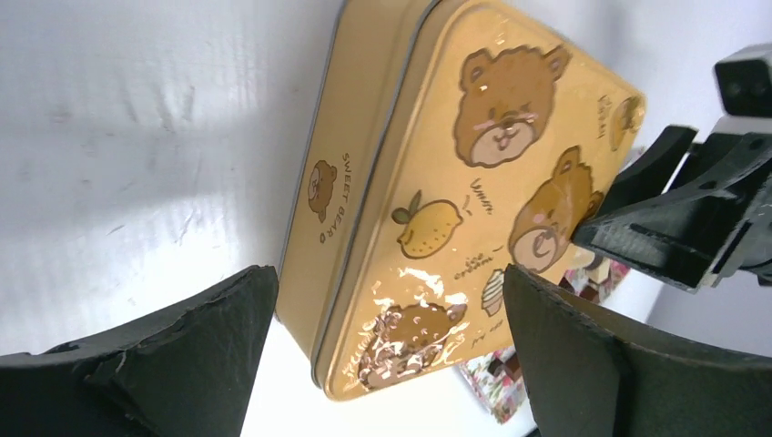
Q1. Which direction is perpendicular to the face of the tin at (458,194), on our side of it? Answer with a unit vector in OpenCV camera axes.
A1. x=0.55, y=0.42, z=-0.72

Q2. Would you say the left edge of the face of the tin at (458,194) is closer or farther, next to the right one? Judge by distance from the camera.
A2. closer

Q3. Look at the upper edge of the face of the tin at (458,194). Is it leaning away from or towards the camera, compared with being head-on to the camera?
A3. towards the camera

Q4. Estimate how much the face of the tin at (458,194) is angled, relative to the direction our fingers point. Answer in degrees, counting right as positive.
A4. 36

